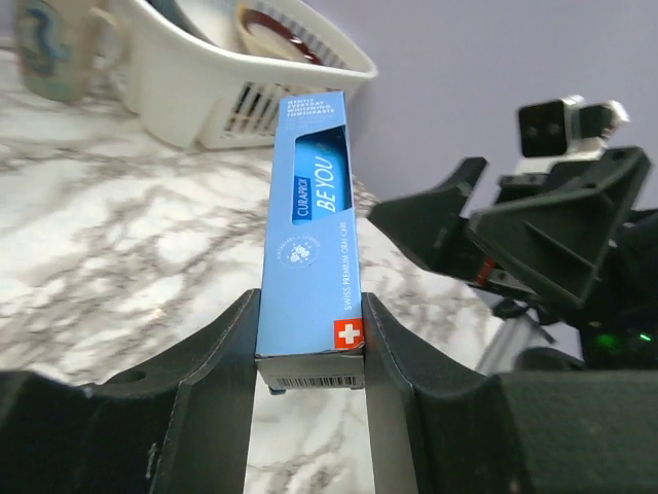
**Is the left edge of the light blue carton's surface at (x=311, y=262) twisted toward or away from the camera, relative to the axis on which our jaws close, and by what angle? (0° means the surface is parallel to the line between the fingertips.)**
8° away.

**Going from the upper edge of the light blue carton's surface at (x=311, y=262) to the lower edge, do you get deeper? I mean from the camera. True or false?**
False.

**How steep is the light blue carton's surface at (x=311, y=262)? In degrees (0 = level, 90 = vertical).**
37°.

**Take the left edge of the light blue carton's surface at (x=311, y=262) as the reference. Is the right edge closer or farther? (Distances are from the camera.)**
Closer.

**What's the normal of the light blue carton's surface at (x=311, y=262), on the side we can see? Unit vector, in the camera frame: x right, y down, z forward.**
[-0.15, -0.65, -0.75]

